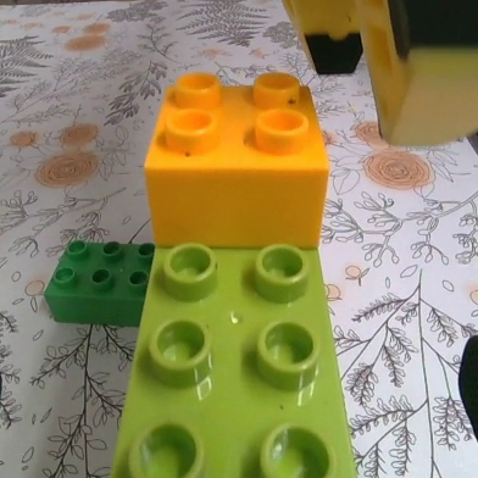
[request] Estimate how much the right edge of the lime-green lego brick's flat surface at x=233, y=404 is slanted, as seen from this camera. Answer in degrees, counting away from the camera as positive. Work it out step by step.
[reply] Normal (right, down, forward): x=0.00, y=-0.69, z=-0.72
Result: 0
